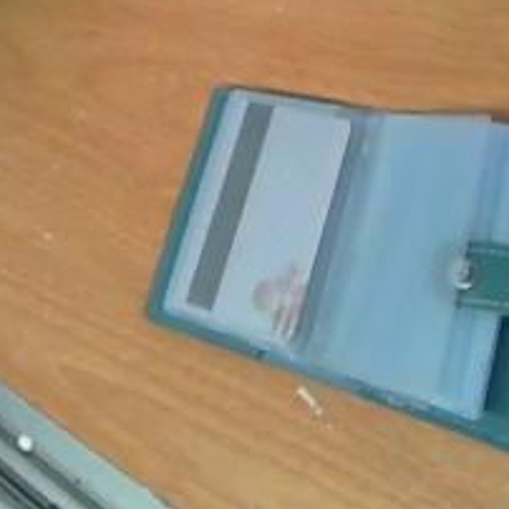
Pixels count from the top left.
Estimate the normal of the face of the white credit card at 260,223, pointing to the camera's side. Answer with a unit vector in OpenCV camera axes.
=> (-0.47, -0.23, -0.85)
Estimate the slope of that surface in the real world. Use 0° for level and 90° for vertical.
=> 2°
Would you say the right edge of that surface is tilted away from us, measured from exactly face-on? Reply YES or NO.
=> NO
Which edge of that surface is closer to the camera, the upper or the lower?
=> lower
